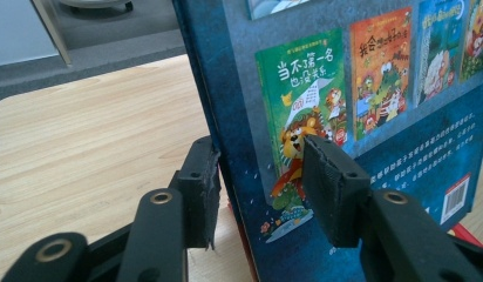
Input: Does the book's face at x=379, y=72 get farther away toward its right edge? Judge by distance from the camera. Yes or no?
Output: Yes
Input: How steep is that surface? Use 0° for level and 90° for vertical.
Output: 57 degrees
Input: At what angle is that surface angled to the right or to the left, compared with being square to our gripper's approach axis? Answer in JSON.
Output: {"direction": "right", "degrees": 26}
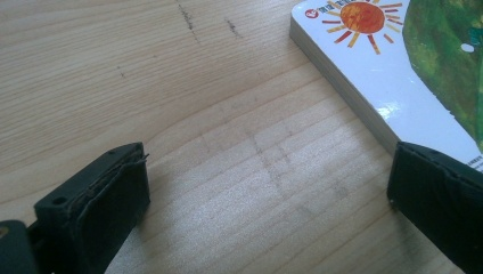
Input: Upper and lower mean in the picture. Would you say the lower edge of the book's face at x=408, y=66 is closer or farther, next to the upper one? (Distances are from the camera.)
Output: Closer
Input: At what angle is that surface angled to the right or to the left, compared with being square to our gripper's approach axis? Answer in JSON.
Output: {"direction": "left", "degrees": 2}
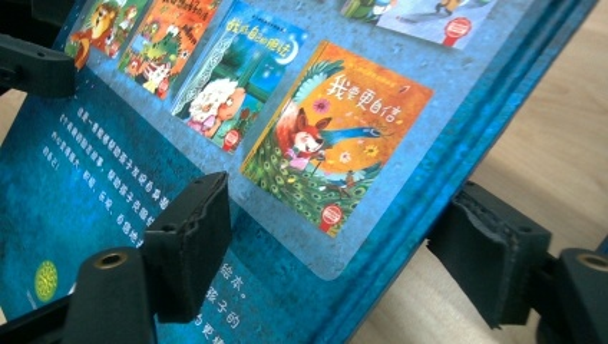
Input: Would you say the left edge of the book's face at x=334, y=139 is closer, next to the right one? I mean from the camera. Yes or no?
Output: No
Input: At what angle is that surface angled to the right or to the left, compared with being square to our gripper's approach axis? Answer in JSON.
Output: {"direction": "left", "degrees": 26}
